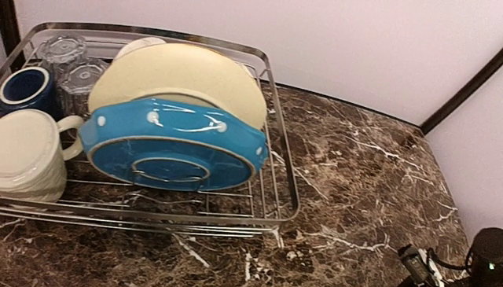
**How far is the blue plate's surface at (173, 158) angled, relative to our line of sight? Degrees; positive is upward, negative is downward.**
-69

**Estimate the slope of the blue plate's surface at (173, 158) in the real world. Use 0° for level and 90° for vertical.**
76 degrees

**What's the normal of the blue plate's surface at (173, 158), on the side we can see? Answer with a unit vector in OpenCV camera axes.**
(-0.01, 0.91, -0.42)

